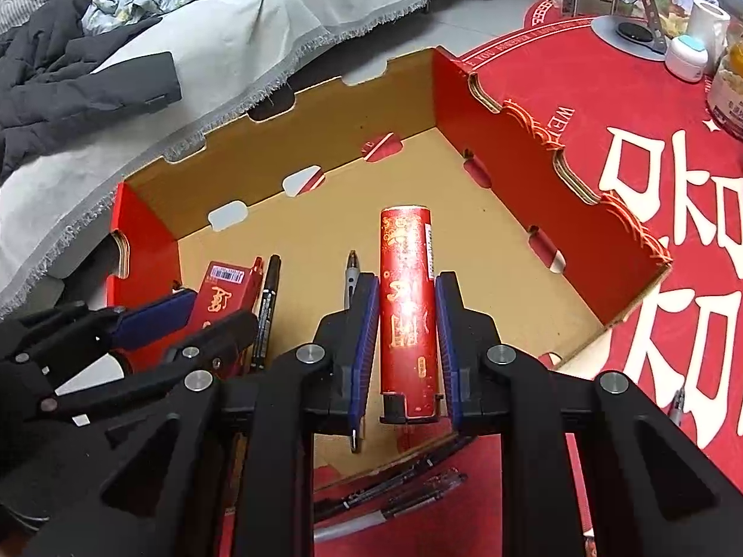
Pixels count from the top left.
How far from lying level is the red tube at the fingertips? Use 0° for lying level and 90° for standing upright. 7 degrees.
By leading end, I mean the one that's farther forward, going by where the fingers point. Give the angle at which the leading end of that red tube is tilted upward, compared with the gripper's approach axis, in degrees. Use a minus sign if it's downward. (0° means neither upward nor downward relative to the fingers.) 43
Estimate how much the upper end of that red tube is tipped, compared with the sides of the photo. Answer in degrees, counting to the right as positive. -3
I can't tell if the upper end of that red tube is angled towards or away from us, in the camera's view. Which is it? Away.
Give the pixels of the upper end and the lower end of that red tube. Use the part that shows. <404, 206> and <413, 423>
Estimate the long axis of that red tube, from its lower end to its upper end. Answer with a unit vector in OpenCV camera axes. (0.00, -0.95, 0.32)
